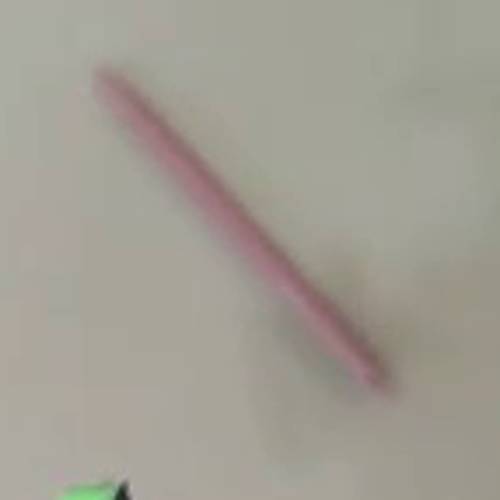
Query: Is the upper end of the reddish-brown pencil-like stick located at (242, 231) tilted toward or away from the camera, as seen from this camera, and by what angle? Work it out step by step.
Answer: Ends: upper (100, 71); lower (388, 387)
Axis, lower to upper (right, down, forward): (-0.66, -0.73, 0.17)
Result: 11 deg away.
